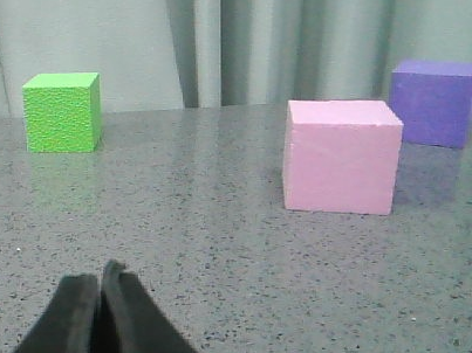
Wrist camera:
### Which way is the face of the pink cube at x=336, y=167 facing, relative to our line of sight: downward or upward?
Down

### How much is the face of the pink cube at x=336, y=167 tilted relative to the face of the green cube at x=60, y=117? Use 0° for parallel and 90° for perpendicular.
9 degrees

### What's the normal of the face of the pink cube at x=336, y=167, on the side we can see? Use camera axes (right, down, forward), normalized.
[-0.05, 0.36, -0.93]

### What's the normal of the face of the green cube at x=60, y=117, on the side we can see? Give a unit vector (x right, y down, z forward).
[0.10, 0.37, -0.93]

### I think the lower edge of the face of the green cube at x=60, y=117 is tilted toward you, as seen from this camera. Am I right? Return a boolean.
False

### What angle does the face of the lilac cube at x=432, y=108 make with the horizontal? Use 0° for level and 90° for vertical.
89 degrees

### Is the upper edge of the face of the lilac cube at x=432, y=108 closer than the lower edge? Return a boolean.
True

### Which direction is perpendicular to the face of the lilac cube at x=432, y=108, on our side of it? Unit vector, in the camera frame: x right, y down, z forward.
[-0.37, 0.33, -0.86]

